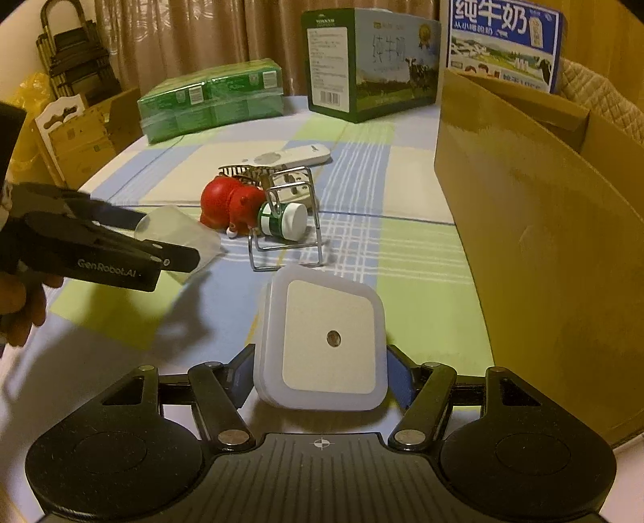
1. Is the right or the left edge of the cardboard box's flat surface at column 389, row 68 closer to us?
Left
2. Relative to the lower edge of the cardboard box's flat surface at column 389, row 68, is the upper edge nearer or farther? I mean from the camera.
Nearer
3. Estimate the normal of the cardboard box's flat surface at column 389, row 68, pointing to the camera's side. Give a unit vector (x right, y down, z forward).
(0.66, 0.50, -0.56)
